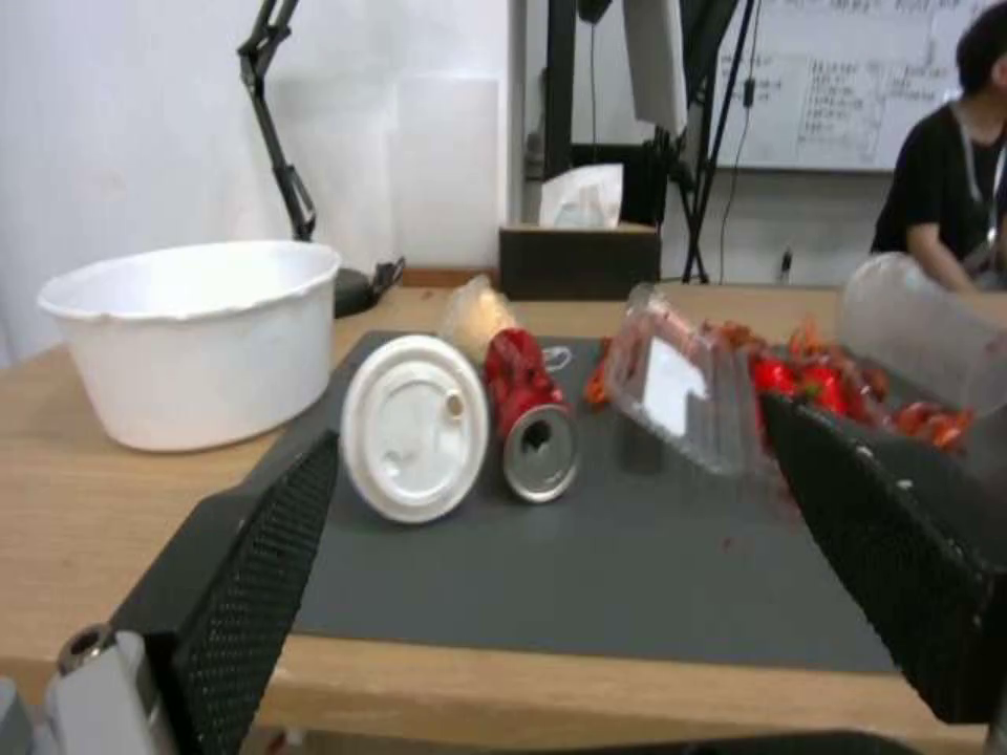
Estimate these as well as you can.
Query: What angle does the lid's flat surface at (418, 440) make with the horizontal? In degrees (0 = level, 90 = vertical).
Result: 73°
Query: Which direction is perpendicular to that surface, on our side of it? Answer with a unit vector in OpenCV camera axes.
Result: x=0.21, y=0.05, z=-0.98
